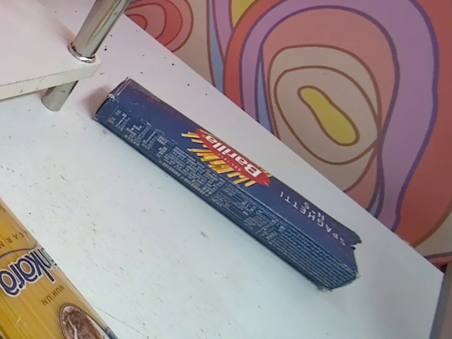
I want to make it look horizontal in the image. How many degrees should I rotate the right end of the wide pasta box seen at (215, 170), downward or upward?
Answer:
turn it upward by 36°
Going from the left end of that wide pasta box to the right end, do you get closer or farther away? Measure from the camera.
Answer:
farther away
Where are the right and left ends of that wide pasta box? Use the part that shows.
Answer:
(358, 275) and (109, 92)
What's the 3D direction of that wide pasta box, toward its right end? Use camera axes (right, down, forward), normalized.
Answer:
[0.74, 0.63, 0.25]
